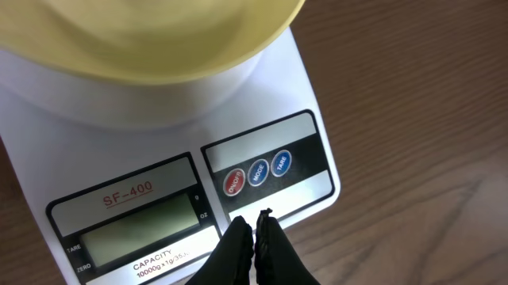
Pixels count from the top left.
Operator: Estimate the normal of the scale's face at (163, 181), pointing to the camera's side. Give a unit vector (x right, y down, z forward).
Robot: (0.28, 0.03, -0.96)
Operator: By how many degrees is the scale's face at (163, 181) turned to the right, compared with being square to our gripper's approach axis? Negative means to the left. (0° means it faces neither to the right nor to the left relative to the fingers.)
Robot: 18
